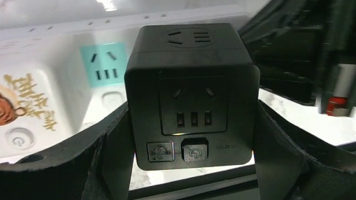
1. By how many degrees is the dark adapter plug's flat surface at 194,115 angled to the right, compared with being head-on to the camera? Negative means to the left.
4
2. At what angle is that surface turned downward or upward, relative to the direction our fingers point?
25 deg upward
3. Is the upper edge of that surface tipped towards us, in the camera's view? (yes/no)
yes
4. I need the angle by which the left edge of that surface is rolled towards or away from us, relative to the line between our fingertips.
4 deg towards us
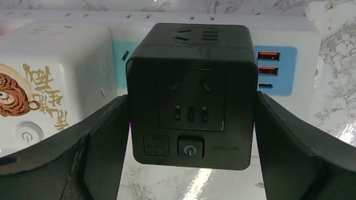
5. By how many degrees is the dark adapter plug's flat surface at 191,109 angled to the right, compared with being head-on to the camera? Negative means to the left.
-6
